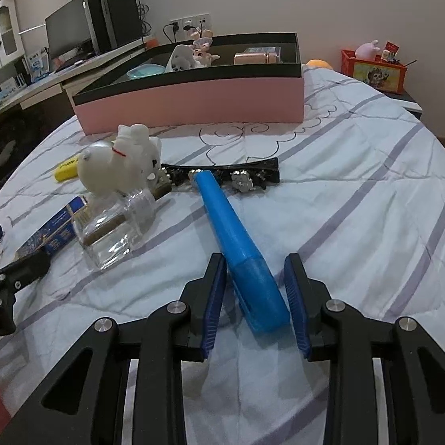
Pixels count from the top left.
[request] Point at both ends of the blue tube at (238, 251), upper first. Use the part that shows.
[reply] (201, 170) and (278, 330)
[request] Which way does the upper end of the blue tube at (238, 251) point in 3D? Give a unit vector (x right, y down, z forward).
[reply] x=-0.32, y=-0.70, z=0.64
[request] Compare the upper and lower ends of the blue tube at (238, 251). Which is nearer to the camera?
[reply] The lower end
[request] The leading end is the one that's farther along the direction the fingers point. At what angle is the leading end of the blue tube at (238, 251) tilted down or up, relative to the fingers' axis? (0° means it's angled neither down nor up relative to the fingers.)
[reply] Up by 29 deg
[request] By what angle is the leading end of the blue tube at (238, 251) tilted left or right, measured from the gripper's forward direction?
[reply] Left by 26 deg
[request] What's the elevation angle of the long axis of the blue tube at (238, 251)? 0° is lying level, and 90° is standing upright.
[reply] 1 deg
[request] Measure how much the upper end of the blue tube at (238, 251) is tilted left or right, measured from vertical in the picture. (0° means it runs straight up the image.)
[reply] Left by 26 deg
